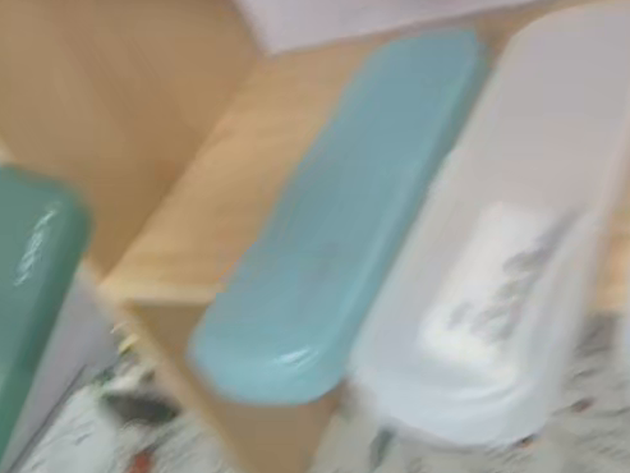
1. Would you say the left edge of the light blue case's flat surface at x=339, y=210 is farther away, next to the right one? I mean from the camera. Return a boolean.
true
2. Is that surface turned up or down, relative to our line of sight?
up
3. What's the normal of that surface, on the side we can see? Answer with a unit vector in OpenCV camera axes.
(-0.45, -0.71, -0.55)
